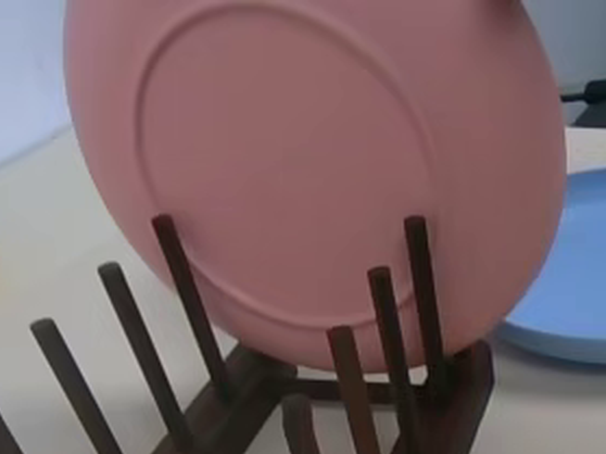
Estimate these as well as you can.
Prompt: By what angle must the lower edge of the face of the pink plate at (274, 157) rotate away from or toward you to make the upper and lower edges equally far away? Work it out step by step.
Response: Normal (right, down, forward): [-0.34, 0.40, -0.85]
Result: turn it toward me by 21 deg

